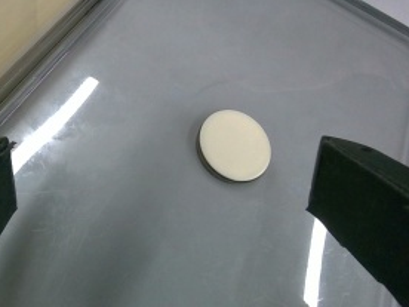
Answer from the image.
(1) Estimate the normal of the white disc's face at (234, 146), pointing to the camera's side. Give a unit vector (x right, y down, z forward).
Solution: x=0.39, y=-0.34, z=-0.86
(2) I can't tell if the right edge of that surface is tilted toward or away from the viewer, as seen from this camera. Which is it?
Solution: away
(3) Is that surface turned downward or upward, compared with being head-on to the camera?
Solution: up
